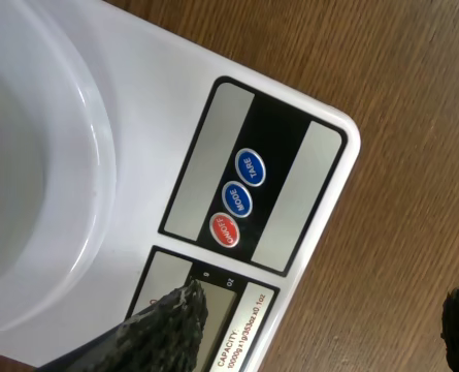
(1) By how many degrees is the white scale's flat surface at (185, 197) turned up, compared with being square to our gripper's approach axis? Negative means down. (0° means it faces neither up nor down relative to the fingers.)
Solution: 14
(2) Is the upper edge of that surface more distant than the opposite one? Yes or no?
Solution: No.
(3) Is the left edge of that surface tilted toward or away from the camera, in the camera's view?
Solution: Away from the camera.
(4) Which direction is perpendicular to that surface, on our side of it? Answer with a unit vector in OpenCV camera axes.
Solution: [-0.17, 0.21, -0.96]
